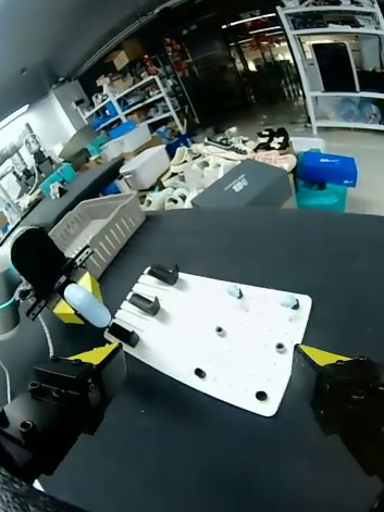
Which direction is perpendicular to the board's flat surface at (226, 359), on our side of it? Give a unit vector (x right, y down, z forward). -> (-0.39, -0.66, -0.64)
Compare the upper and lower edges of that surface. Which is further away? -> the upper edge
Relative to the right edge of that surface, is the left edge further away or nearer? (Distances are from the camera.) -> further away
